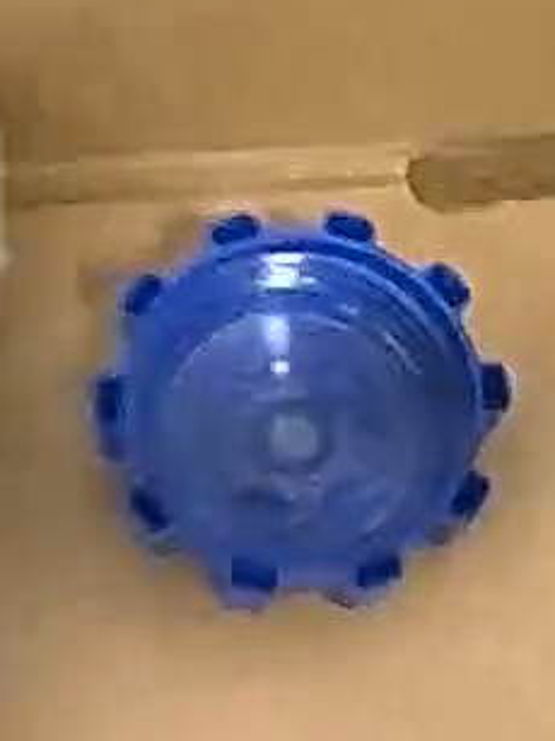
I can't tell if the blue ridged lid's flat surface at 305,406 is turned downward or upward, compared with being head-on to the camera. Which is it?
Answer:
Up
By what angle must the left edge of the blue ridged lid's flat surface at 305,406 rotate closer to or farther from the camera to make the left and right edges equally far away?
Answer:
Turn it farther from the camera by 8 degrees
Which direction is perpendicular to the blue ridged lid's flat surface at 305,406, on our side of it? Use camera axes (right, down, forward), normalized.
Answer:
x=0.12, y=-0.24, z=-0.96
